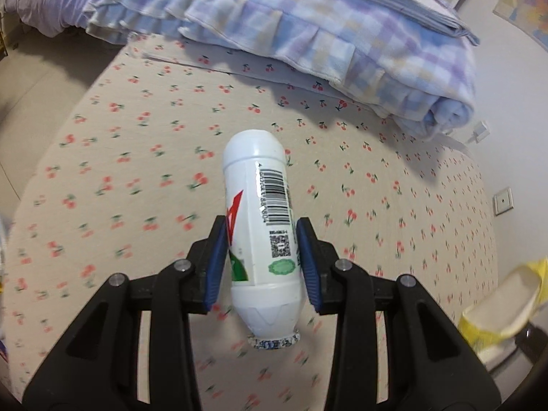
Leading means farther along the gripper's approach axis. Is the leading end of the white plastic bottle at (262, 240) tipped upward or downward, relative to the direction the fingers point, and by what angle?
50° up
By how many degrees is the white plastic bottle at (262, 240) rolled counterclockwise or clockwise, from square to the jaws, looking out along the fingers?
8° CCW
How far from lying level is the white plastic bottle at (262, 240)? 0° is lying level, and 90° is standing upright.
3°
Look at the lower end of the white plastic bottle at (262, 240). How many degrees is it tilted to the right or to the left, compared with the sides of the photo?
6° right
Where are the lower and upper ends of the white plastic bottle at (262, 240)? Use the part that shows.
(275, 348) and (251, 129)
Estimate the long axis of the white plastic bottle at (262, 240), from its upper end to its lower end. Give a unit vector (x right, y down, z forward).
[0.12, 0.96, -0.25]
